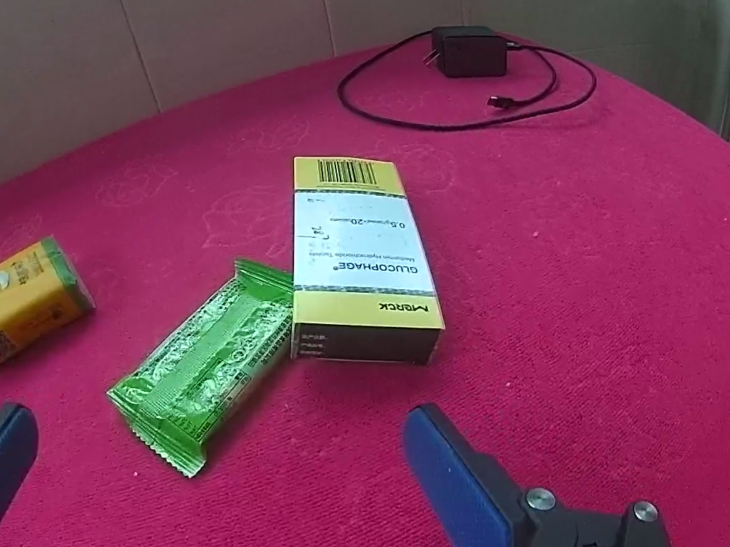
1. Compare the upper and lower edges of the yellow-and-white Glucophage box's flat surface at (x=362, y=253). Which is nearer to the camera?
lower
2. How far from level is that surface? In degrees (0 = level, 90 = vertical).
11°
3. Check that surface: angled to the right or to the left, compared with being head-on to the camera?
right
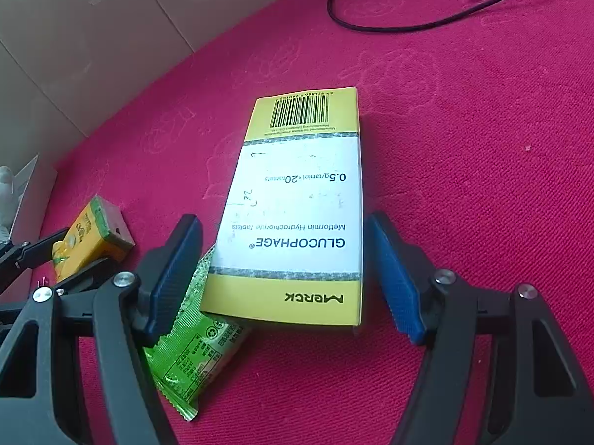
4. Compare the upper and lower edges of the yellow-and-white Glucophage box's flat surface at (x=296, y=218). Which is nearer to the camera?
lower
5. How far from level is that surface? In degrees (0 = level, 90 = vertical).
11°
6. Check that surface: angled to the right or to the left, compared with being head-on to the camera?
left
